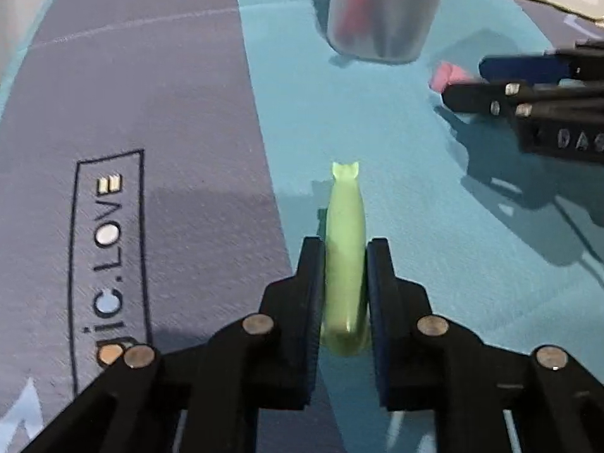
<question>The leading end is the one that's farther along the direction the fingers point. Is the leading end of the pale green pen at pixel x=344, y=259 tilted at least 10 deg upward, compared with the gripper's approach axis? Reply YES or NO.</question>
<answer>YES</answer>
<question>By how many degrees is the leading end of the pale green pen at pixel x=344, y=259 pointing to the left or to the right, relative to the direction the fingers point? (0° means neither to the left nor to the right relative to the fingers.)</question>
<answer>0 deg</answer>
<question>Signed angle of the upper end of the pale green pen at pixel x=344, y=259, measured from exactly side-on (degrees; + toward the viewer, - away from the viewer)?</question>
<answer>-29</answer>
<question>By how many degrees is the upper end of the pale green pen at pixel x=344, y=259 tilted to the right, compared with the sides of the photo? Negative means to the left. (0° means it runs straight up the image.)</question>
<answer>0</answer>
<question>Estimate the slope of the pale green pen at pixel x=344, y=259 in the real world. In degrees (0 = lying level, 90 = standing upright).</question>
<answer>6 deg</answer>
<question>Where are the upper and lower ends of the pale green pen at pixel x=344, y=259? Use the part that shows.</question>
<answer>x=345, y=162 and x=344, y=355</answer>
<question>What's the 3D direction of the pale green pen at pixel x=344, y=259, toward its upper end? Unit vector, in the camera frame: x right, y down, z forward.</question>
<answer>x=0.07, y=-0.85, z=0.53</answer>
